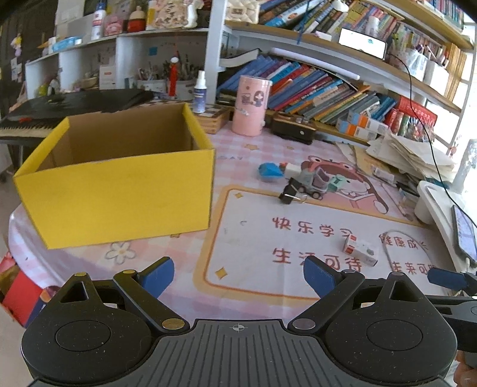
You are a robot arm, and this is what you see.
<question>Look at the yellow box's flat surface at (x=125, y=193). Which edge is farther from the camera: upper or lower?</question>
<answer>Lower.</answer>
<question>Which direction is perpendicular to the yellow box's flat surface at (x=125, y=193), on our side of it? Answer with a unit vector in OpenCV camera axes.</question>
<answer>x=0.34, y=0.60, z=-0.72</answer>
